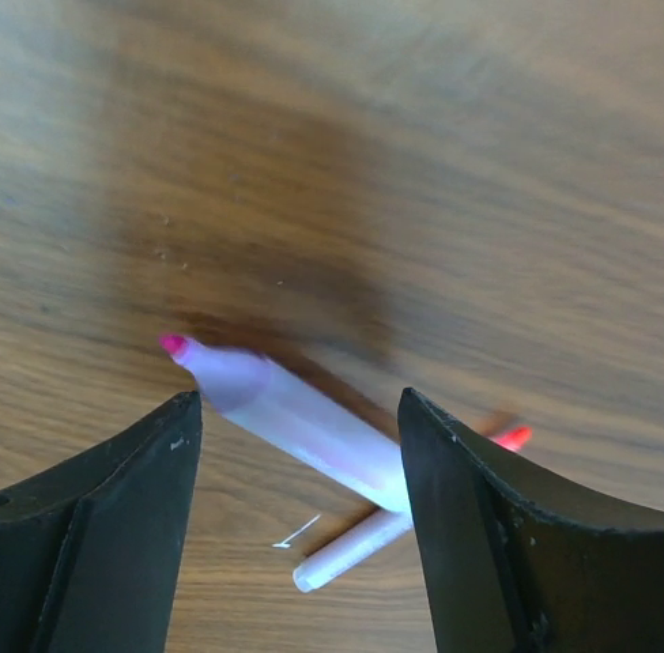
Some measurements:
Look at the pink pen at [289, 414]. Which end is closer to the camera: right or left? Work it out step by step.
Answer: Ends: right [418, 496]; left [165, 333]
Axis, left to right (right, down, forward): [0.69, 0.54, 0.48]
Result: the left end
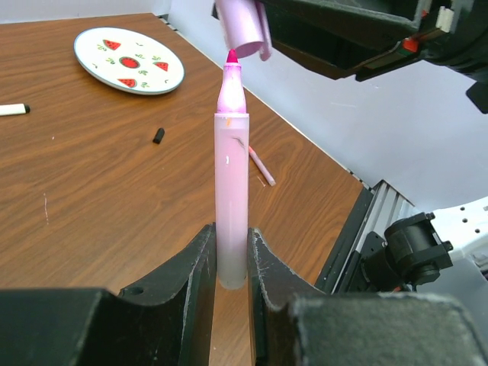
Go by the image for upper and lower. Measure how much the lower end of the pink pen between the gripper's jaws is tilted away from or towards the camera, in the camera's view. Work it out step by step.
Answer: Ends: lower [231, 289]; upper [232, 49]
Axis, upper to lower (right, down, forward): [-0.01, 0.98, 0.18]
Result: 10 degrees away from the camera
